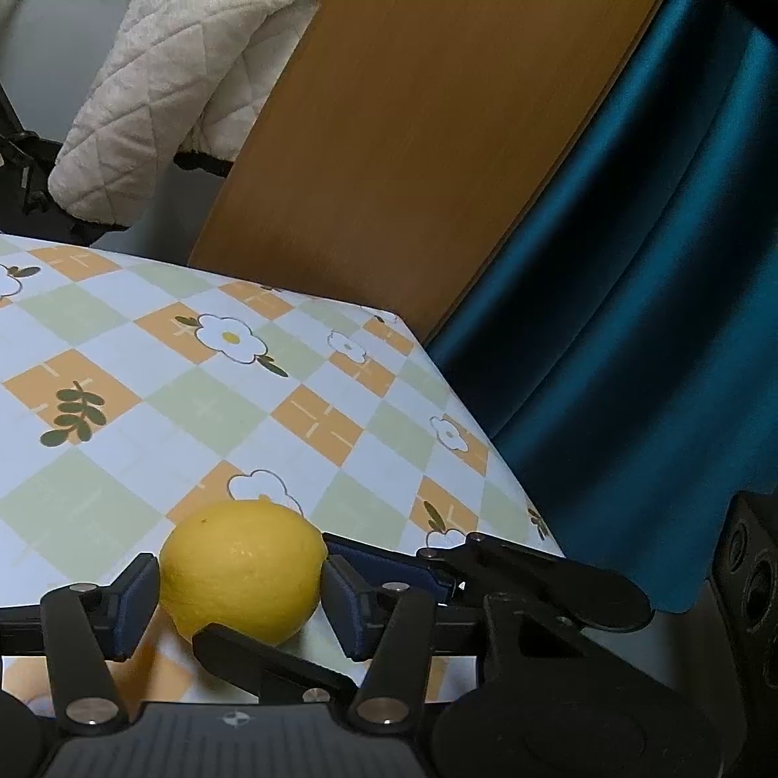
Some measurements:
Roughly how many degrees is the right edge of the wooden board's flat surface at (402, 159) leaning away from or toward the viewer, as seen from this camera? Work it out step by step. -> Normal (right, down, forward): (0.06, 0.55, -0.83)
Result: 7° away from the viewer
